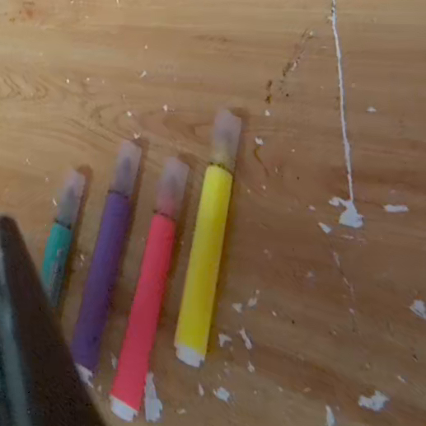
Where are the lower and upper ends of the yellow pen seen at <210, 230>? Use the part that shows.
<187, 363> and <230, 111>
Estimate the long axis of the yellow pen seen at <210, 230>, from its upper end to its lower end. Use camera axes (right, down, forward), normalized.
(-0.25, 0.92, -0.29)
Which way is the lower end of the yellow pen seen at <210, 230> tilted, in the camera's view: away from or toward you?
Toward me
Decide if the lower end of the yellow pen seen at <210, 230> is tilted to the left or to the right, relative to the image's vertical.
To the left
